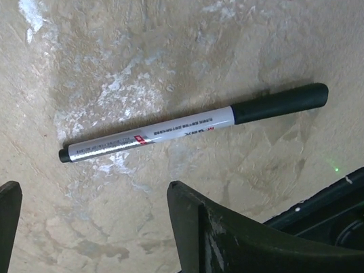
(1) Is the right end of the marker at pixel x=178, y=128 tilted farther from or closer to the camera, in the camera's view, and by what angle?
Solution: 1 degree closer to the camera
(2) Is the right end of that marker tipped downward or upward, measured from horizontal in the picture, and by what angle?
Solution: 13 degrees upward
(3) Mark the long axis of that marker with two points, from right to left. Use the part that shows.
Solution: x=328, y=93 and x=59, y=156
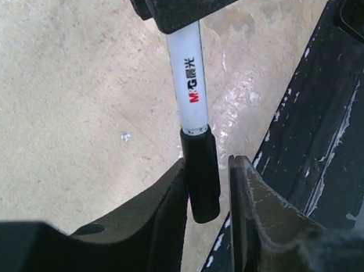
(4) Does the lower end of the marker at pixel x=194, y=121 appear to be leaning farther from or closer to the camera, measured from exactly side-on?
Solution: farther from the camera
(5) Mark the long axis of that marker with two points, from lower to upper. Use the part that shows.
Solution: x=210, y=221 and x=179, y=23
